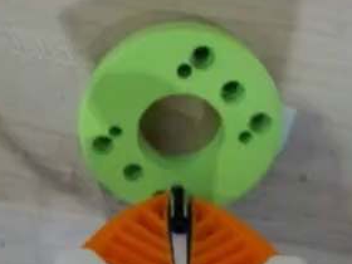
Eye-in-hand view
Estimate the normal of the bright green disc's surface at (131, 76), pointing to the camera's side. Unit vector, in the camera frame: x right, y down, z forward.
x=0.01, y=0.41, z=-0.91

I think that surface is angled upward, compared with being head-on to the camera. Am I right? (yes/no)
no

